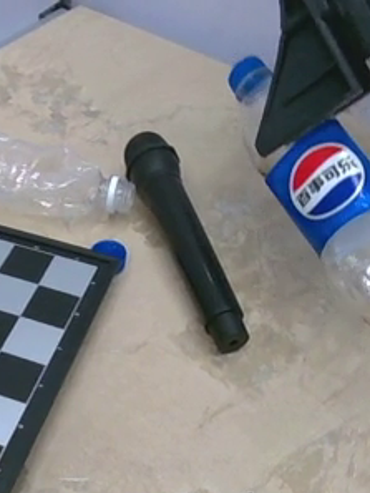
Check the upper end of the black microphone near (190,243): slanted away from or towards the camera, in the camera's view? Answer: away
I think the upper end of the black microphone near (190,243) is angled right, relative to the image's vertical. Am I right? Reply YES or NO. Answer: NO
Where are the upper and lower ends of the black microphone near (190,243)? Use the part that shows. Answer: (139,132) and (238,349)
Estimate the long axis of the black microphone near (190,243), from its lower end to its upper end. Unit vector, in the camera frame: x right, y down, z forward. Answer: x=-0.33, y=-0.70, z=0.63
